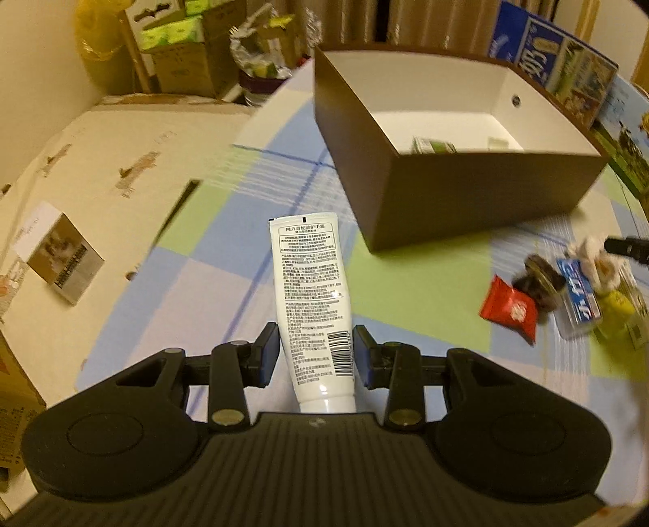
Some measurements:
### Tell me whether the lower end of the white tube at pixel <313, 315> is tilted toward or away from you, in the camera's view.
toward

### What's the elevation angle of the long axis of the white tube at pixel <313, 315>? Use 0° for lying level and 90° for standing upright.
11°

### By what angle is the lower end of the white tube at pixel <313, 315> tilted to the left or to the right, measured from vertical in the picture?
8° right

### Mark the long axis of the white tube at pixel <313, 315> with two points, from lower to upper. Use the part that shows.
<328, 415> and <299, 214>

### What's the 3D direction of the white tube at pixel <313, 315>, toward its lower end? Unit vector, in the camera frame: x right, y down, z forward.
[0.15, 0.92, -0.36]

